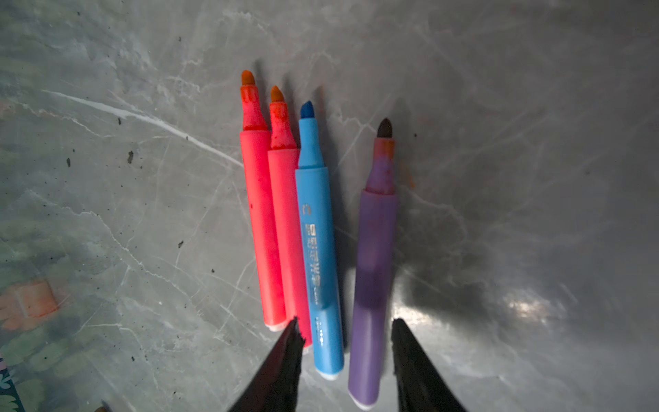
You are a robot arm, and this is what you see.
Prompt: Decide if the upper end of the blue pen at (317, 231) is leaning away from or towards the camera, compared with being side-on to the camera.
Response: towards

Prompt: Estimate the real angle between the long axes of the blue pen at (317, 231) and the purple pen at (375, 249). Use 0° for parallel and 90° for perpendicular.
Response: 8°

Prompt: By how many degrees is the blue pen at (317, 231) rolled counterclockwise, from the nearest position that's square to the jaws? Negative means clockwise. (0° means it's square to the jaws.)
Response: 4

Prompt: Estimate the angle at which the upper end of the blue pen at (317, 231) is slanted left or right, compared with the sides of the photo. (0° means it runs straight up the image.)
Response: 5° left

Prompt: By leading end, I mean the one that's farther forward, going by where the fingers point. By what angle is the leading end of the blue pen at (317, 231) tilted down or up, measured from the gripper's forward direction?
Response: 71° up

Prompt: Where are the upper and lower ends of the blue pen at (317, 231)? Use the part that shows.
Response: (306, 101) and (331, 380)

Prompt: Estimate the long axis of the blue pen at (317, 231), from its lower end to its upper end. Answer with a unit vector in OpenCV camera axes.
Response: (-0.08, -0.98, -0.16)

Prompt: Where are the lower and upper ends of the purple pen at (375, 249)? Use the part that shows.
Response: (362, 409) and (387, 118)

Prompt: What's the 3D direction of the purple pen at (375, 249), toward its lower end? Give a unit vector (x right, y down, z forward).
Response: (-0.05, 0.97, 0.22)

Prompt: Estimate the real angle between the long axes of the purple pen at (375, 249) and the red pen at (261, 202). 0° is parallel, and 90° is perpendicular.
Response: 8°

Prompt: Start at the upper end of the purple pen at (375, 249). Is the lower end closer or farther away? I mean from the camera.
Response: farther away

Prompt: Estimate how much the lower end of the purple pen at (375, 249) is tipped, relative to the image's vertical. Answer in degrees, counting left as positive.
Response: 5

